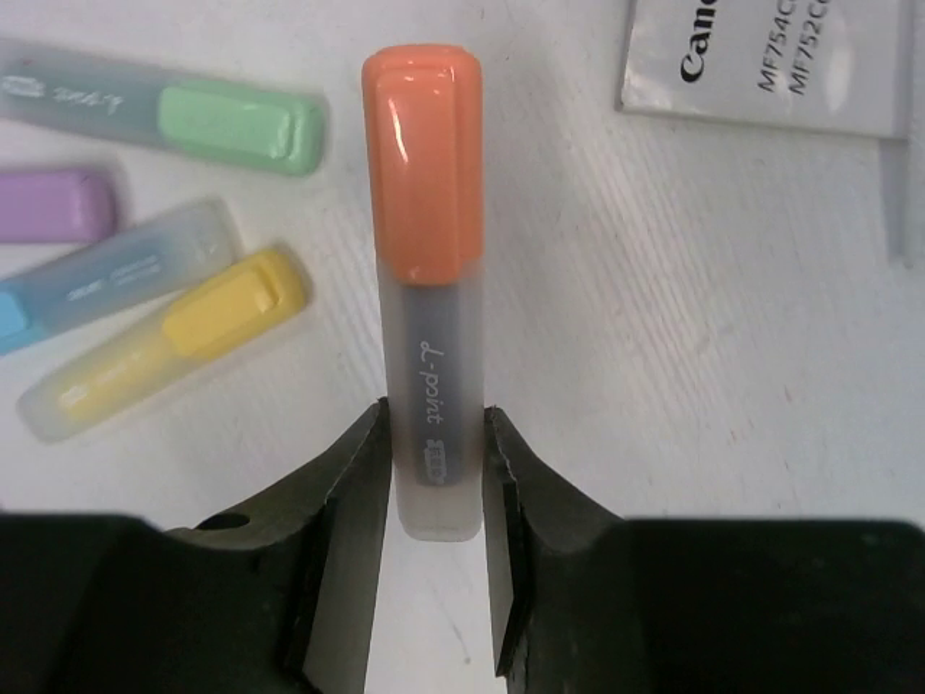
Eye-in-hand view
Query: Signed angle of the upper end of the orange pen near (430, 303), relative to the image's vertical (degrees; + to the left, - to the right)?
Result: 3
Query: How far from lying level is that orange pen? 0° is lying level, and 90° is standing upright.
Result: 12°
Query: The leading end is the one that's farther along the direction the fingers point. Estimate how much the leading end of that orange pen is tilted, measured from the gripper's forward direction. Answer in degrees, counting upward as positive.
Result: 66
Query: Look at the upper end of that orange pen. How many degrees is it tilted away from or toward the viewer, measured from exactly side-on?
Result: 26° toward the viewer
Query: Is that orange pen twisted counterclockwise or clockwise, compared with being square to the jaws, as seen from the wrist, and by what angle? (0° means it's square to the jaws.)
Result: 2° counterclockwise
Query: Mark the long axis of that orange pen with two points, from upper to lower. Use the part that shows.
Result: (418, 46) and (442, 542)
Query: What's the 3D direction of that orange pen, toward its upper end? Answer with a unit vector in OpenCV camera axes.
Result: (-0.02, -0.90, -0.44)
